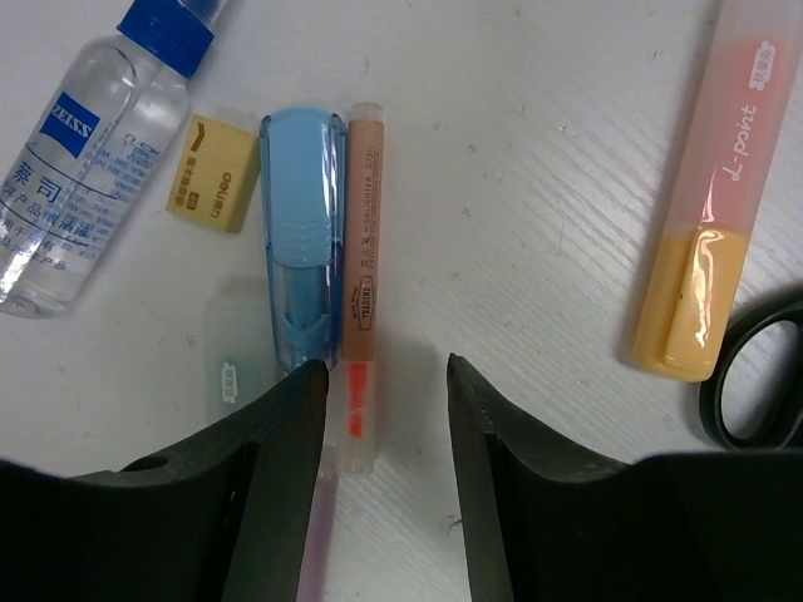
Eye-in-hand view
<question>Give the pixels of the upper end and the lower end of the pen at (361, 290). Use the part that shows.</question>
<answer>(367, 103) and (356, 474)</answer>
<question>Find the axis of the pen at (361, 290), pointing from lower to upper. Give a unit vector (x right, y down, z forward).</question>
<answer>x=0.04, y=-0.99, z=-0.09</answer>
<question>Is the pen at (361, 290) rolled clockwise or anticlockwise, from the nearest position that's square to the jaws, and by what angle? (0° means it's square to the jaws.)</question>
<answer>4 degrees clockwise</answer>
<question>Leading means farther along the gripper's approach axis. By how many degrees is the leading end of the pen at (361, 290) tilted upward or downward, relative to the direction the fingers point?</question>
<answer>46 degrees up</answer>
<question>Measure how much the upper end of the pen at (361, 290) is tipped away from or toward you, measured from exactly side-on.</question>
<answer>5 degrees toward</answer>
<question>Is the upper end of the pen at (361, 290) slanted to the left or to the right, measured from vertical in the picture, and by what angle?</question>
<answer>2 degrees right</answer>
